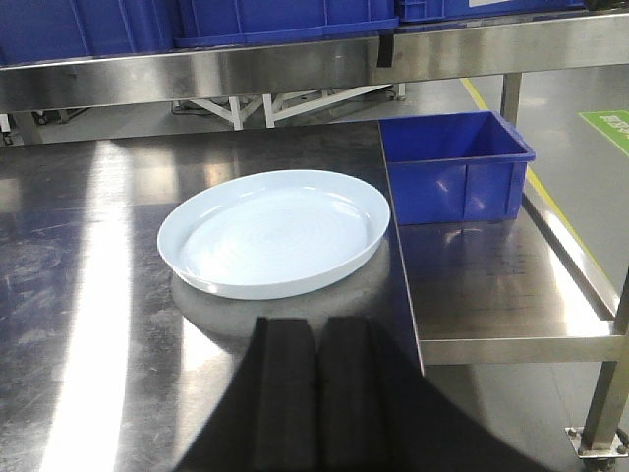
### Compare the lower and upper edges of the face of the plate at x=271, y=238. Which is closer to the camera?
lower

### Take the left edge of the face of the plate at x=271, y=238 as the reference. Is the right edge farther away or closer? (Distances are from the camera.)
closer

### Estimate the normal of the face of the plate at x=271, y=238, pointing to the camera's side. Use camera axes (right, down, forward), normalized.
[-0.10, -0.84, -0.54]

